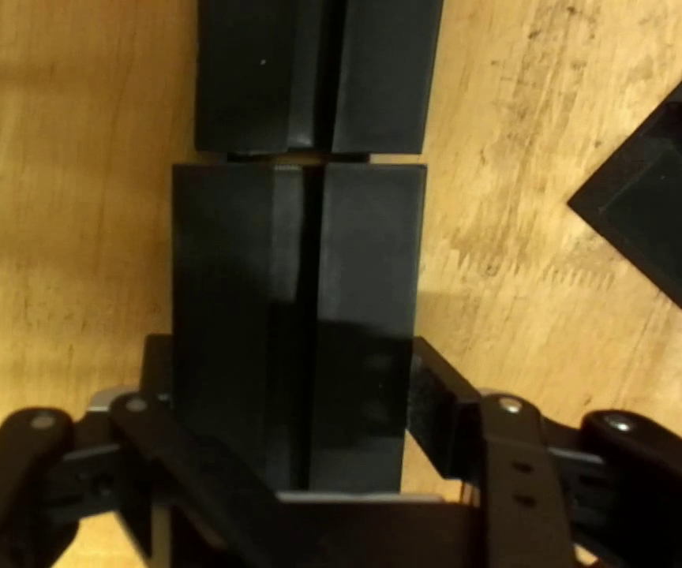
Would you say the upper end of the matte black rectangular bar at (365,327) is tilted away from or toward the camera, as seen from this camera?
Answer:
Toward
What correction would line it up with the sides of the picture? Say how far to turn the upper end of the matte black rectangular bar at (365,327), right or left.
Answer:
Turn it 4° left
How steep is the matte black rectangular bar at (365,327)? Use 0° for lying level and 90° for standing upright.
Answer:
5°
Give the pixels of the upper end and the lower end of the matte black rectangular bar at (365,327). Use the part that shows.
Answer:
(377,163) and (353,496)
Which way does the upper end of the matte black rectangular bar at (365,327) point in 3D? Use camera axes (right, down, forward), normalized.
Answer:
x=0.06, y=-0.98, z=-0.19
